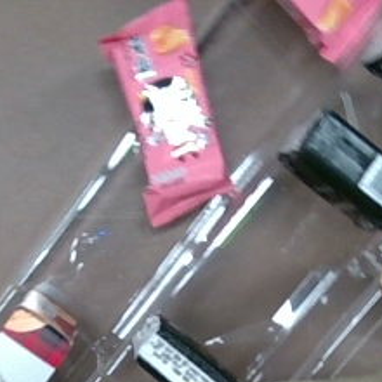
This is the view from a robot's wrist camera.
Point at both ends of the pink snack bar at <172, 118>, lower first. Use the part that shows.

<197, 216> and <144, 8>

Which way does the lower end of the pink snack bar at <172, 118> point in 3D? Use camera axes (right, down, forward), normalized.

x=0.26, y=0.96, z=0.00

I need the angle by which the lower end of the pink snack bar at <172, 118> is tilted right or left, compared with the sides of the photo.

14 degrees right.

